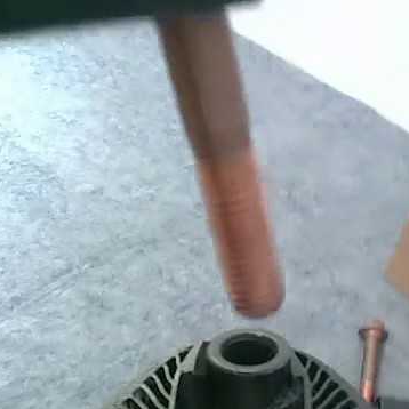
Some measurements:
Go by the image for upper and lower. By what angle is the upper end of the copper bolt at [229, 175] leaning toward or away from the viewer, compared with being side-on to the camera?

Toward the viewer by 23°.

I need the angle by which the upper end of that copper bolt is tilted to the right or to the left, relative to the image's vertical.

To the left by 12°.

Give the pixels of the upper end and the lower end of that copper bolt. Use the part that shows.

[196, 13] and [258, 317]

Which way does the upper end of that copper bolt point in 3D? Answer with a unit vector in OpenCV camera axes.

(-0.21, -0.89, -0.41)

